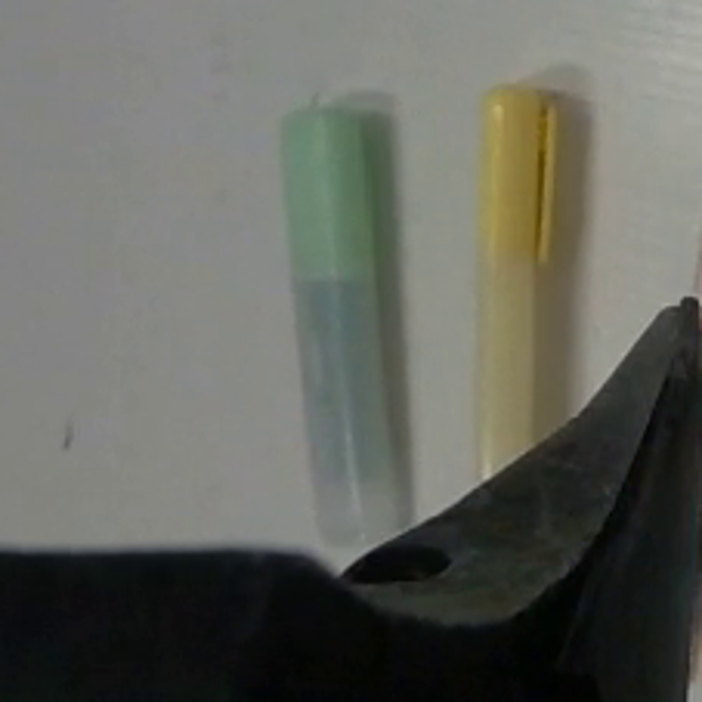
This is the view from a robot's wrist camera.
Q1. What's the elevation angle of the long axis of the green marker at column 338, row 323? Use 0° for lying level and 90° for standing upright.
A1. 4 deg

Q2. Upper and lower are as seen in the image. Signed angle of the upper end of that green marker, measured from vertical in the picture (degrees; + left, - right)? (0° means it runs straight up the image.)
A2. 5

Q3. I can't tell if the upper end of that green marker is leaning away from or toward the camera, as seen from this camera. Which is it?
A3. toward the camera

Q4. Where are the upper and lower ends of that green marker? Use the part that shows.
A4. column 321, row 106 and column 356, row 544

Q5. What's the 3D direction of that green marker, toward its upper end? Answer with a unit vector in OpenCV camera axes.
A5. [-0.09, -0.98, -0.20]

